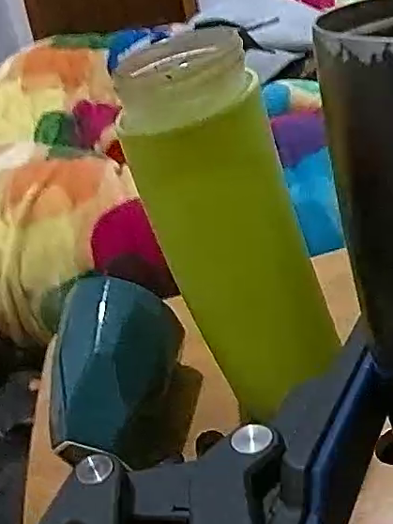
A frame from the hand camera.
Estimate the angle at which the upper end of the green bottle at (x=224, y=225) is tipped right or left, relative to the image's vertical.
left by 20°

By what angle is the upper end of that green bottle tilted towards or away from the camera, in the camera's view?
towards the camera by 31°

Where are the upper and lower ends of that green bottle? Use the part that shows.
(x=169, y=38) and (x=302, y=404)

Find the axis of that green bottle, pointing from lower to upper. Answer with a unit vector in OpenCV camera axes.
(-0.35, -0.79, -0.49)

